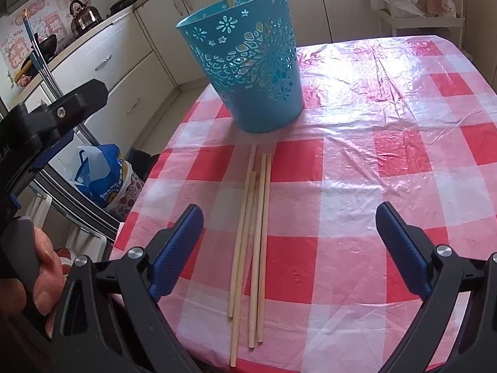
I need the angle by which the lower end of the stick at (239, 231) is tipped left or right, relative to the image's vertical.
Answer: 8° left
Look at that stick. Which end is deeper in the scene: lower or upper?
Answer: upper
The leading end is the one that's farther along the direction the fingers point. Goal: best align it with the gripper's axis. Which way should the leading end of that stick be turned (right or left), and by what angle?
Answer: turn it 2° left
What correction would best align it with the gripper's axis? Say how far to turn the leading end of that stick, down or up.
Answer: turn it 32° down
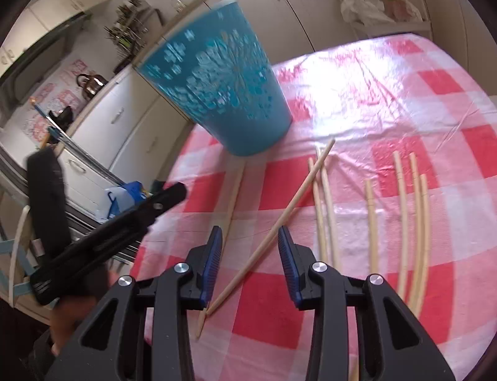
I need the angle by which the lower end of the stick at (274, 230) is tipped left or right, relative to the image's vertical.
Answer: 36° left
